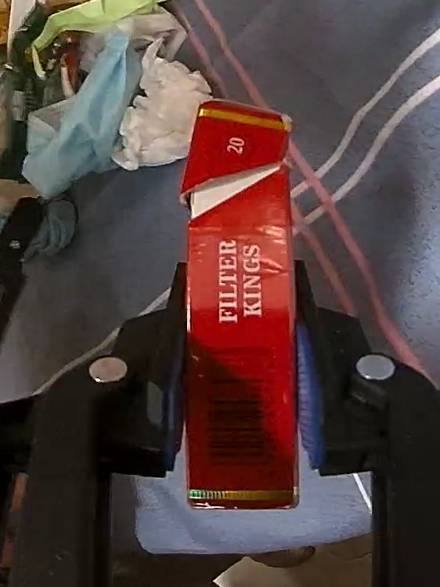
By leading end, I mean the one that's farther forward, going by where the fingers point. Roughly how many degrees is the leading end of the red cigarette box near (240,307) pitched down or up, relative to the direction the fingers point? 55 degrees up
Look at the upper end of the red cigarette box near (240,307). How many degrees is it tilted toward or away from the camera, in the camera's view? 3 degrees away
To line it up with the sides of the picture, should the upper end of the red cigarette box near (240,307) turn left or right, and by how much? turn it 1 degree right
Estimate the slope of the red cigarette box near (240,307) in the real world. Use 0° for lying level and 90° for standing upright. 2 degrees
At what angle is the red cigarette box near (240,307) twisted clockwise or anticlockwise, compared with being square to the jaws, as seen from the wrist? 2 degrees anticlockwise
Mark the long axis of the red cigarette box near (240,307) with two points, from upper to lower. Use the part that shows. (236,101) and (245,509)
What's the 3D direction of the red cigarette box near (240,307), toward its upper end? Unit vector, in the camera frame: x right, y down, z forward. (-0.01, -1.00, 0.07)
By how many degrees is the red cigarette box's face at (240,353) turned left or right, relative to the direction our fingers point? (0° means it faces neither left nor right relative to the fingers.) 1 degree left
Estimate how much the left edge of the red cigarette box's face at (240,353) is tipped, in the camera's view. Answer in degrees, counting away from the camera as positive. 1
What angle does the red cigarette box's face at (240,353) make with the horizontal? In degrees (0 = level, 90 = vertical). 37 degrees
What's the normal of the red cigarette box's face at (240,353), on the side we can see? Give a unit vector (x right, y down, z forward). (-0.06, -0.06, -1.00)
